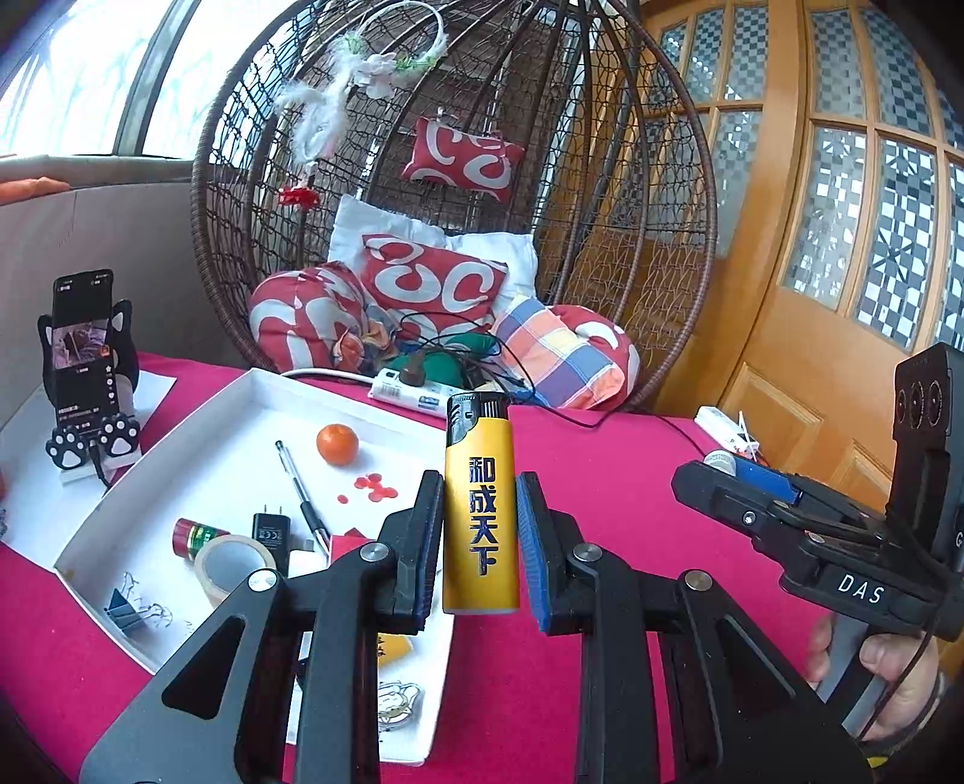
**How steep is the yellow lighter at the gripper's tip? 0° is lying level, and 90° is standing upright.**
27°

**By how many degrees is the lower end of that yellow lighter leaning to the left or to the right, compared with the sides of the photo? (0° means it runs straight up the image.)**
1° right

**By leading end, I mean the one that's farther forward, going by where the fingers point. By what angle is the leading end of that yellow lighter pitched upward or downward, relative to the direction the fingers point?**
42° up

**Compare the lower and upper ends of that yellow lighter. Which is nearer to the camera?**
Lower

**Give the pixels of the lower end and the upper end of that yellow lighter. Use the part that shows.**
<482, 614> and <478, 392>

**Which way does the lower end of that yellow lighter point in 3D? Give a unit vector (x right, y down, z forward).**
x=0.02, y=0.83, z=-0.55

